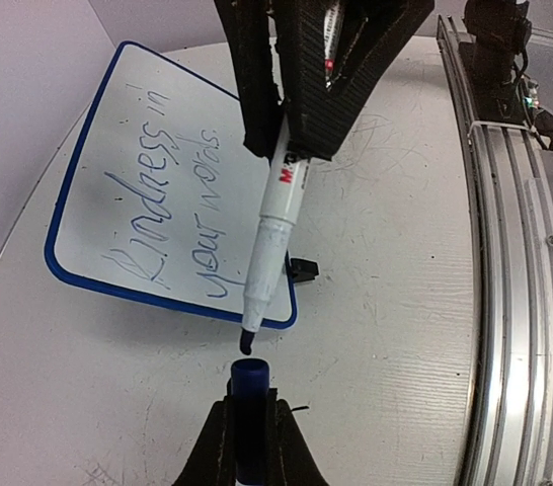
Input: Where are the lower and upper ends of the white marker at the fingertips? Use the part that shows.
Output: (244, 354) and (300, 121)
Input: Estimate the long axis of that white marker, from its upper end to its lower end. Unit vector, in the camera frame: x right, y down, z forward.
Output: x=-0.23, y=0.97, z=0.02
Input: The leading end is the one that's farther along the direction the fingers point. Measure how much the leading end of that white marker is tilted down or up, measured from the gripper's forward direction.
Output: Up by 66 degrees.
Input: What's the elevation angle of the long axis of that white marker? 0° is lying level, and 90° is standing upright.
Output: 26 degrees.
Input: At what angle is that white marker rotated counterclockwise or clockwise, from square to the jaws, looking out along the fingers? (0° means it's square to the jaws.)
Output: Clockwise by 15 degrees.
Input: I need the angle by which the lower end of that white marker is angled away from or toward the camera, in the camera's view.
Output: Away by 1 degree.
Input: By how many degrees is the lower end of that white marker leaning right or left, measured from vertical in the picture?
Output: Left by 13 degrees.
